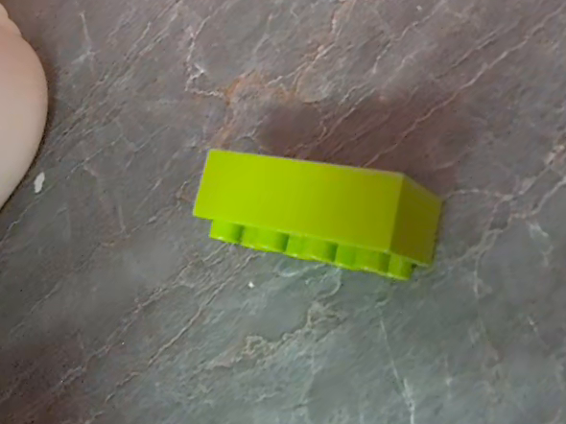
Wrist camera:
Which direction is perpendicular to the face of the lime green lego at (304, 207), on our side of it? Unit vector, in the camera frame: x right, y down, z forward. [-0.53, -0.20, -0.83]
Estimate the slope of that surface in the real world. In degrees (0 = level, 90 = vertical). 0°
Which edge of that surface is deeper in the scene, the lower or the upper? upper
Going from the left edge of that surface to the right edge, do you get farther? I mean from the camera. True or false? false
